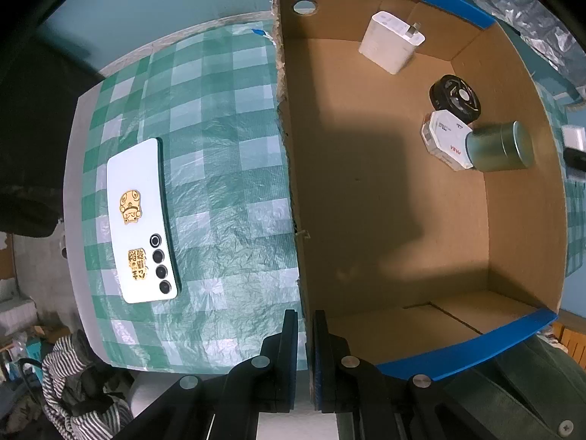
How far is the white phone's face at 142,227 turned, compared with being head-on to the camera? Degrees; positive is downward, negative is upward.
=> 0
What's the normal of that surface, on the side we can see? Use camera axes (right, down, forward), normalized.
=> [0.02, -0.03, -1.00]
